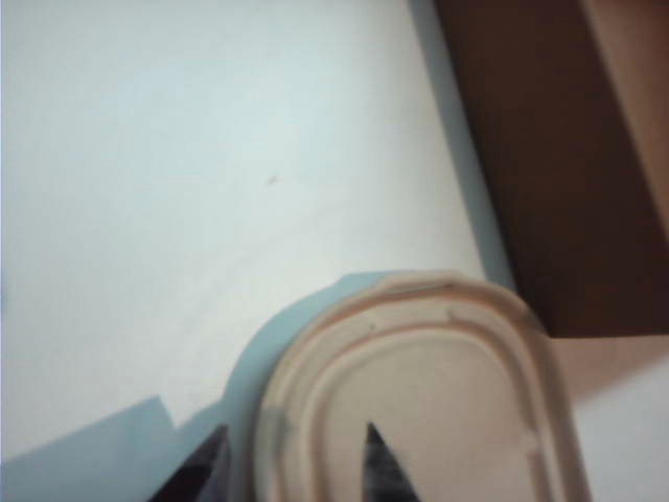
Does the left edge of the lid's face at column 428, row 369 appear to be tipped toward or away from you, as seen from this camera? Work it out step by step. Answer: Normal (right, down, forward): x=0.44, y=-0.13, z=-0.89
Result: Toward
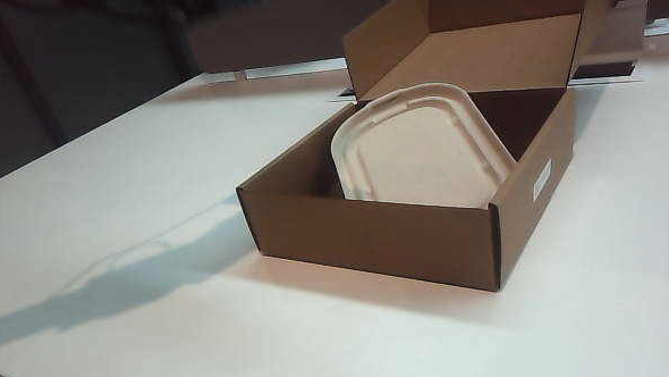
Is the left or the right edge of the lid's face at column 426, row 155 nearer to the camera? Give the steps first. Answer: Normal (right, down, forward): x=-0.38, y=-0.62, z=-0.68
Result: Right
